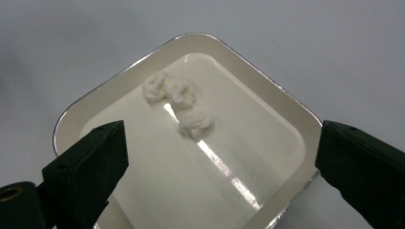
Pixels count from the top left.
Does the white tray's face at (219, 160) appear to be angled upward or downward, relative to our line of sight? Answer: upward
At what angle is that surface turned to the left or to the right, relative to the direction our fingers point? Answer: to the left by 5°
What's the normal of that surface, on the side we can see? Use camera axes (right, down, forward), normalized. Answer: (-0.05, -0.44, -0.89)
